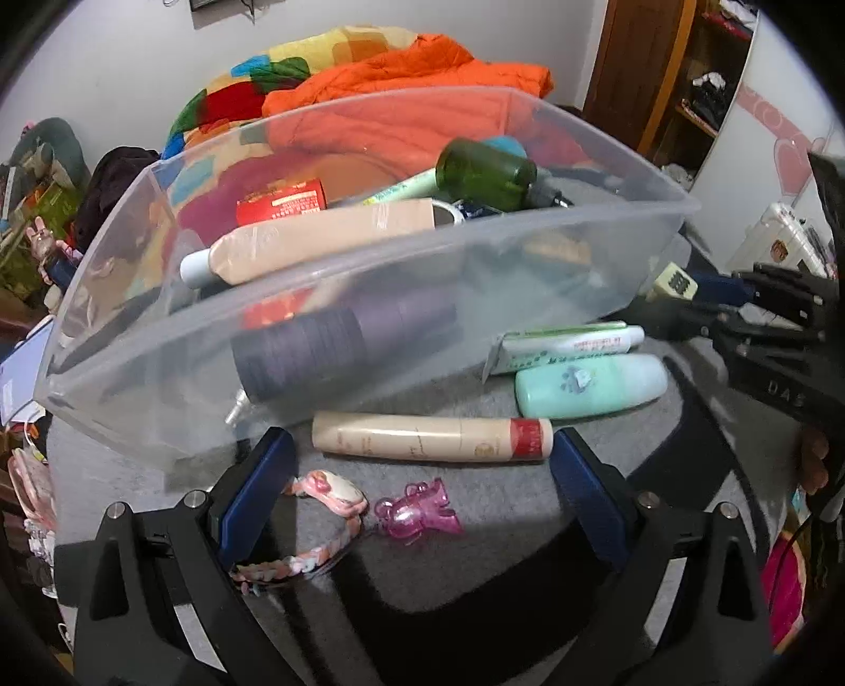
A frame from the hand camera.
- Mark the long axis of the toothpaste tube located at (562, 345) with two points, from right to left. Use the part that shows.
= (644, 331) and (479, 358)
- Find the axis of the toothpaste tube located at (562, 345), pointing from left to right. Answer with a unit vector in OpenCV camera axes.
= x=0.99, y=-0.13, z=0.10
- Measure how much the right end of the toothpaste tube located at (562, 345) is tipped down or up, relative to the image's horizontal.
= Up by 9 degrees.
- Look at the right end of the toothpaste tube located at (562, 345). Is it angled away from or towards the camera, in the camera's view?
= Away.
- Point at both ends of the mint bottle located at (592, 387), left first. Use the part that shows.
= (515, 398) and (667, 374)
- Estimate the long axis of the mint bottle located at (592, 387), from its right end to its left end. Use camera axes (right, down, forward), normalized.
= x=-1.00, y=0.08, z=-0.03
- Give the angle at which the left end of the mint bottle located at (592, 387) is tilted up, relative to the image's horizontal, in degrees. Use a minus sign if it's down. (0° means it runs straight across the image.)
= -9
